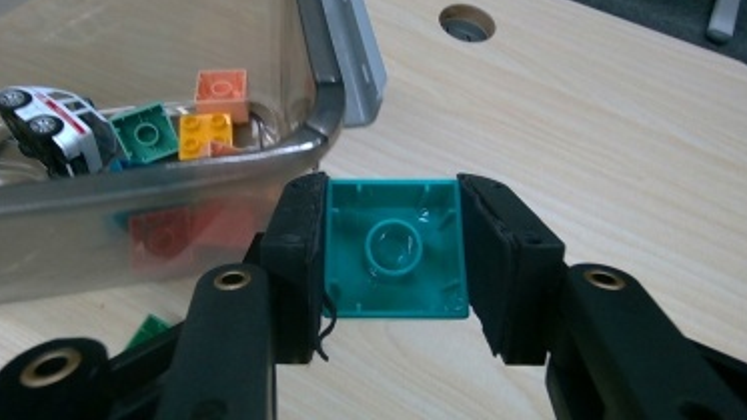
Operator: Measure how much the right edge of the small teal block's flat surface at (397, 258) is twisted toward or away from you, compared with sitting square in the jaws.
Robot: 2° toward
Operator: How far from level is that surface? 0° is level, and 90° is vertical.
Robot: 9°
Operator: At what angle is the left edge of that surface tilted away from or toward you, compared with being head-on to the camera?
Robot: 4° toward
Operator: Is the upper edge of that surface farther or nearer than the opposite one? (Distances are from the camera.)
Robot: farther
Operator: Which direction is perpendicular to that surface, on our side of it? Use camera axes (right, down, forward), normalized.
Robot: x=0.01, y=-0.35, z=-0.94
